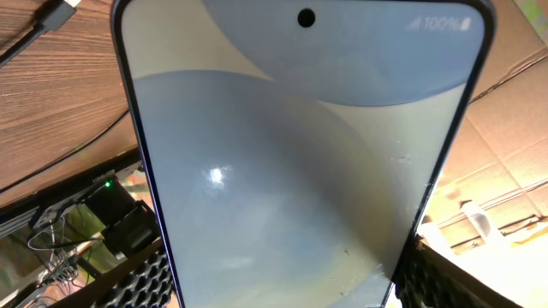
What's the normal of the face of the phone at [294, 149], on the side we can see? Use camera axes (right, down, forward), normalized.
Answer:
[-0.02, 0.46, -0.89]
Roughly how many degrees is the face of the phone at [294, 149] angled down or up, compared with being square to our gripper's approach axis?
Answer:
down by 2°
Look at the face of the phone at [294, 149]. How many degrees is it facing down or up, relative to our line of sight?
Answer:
down by 27°
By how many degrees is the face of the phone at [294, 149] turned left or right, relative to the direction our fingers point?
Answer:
left by 1°
